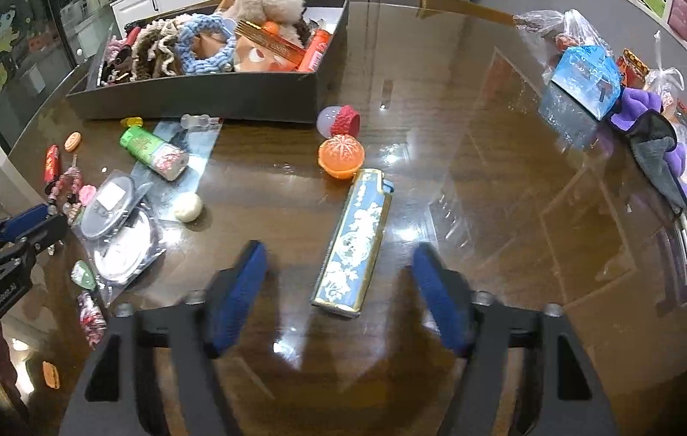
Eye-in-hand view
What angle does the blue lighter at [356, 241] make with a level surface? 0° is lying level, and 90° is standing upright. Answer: 0 degrees.
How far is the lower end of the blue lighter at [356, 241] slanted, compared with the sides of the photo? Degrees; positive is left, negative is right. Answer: 17
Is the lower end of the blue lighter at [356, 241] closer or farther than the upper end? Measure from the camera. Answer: Closer.
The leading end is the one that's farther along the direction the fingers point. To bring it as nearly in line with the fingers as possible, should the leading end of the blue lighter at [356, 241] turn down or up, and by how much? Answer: Turn it down by 37 degrees.
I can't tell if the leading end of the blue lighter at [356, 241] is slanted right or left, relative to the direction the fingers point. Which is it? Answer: Right.
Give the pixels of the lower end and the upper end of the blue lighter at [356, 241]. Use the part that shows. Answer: [333, 313] and [377, 169]
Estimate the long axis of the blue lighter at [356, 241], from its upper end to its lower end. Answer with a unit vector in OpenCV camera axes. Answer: x=-0.28, y=0.84, z=-0.46
